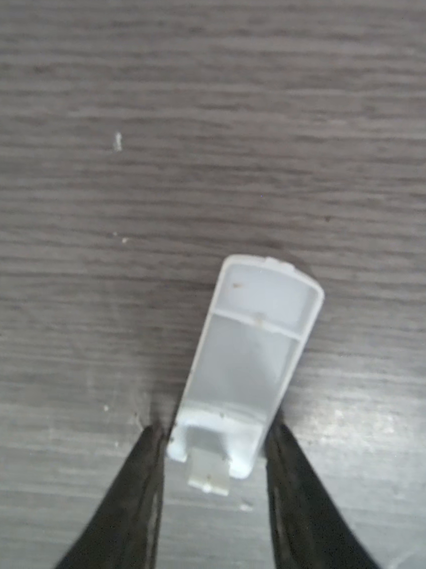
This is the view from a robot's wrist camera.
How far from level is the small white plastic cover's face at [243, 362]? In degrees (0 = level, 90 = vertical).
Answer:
2 deg
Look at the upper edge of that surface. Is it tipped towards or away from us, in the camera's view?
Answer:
Towards us
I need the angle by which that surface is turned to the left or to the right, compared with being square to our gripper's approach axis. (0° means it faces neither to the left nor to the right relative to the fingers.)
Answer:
To the left by 1 deg
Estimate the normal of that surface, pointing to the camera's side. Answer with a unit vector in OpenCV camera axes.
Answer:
[-0.01, 0.33, -0.94]
